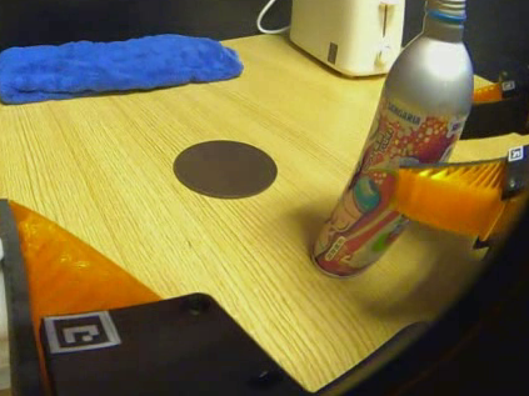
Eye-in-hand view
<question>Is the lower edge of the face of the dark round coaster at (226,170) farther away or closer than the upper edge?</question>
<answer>Closer</answer>
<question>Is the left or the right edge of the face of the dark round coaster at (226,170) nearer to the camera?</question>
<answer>Left</answer>
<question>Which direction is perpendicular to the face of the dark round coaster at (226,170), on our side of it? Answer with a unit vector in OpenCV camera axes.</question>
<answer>x=0.22, y=-0.73, z=-0.64</answer>
